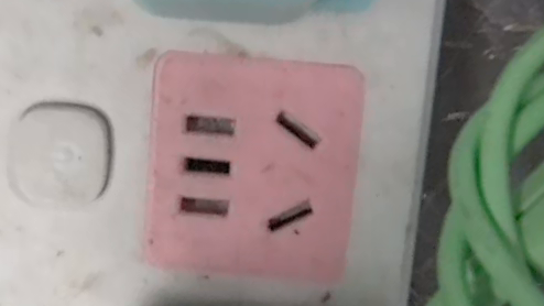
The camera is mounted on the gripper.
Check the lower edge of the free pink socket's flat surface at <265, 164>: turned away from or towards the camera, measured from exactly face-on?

Away from the camera.

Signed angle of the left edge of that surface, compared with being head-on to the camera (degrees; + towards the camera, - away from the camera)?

3

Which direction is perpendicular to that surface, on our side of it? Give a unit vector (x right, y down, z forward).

x=0.05, y=0.16, z=-0.99

